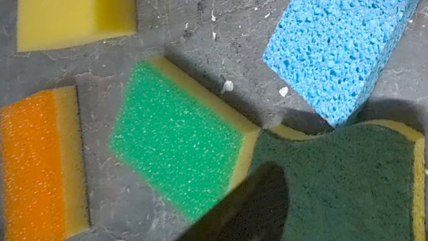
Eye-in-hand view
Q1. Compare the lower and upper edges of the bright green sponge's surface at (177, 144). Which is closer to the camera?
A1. upper

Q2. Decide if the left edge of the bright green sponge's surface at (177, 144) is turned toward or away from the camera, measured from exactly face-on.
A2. away

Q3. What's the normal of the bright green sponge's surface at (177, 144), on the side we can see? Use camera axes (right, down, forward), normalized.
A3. (-0.75, 0.19, -0.63)

